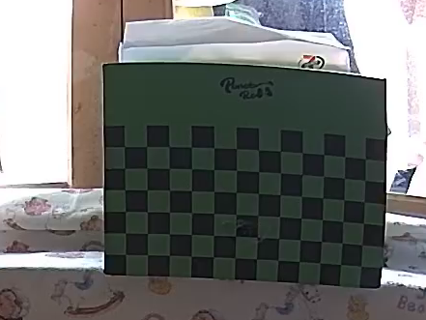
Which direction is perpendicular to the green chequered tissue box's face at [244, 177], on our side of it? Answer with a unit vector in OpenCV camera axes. x=0.03, y=-0.03, z=-1.00
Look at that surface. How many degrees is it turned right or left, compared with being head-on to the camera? 5° right
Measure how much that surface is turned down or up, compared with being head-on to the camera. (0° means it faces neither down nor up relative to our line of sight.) 0°
